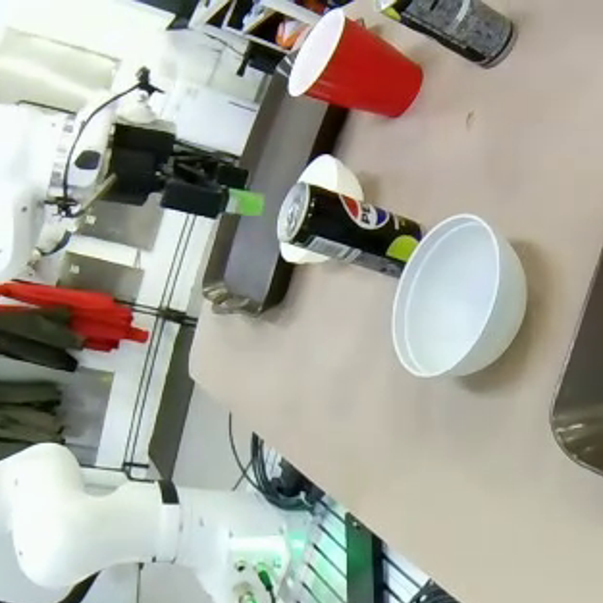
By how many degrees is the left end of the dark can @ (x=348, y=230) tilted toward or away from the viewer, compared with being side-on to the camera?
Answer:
26° toward
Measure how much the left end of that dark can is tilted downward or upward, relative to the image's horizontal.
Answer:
19° up
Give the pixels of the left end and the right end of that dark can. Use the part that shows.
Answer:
(x=282, y=207) and (x=415, y=255)
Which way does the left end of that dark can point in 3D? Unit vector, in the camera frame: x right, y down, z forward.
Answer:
(-0.88, -0.25, -0.40)
